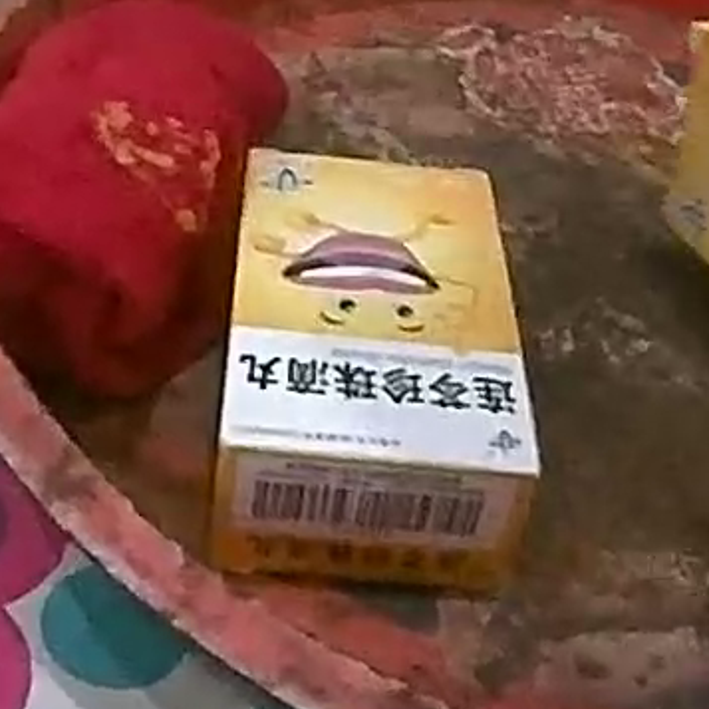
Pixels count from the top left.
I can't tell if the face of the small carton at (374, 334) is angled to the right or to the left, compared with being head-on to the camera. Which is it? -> To the right.
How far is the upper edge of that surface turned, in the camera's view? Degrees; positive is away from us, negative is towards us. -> 50
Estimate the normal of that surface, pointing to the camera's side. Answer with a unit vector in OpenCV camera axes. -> (0.14, -0.74, -0.65)
